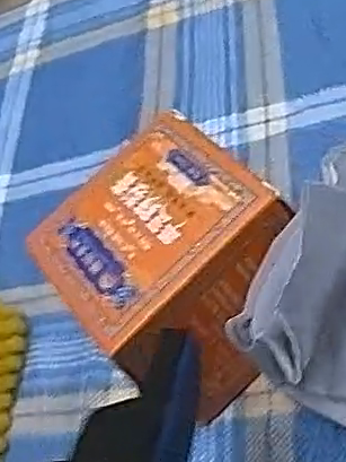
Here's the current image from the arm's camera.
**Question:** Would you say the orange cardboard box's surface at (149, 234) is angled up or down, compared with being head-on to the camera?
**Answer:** Up.

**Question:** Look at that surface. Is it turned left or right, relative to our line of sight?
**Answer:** Left.

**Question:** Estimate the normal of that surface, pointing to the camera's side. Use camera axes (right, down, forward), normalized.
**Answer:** x=-0.46, y=-0.50, z=-0.73

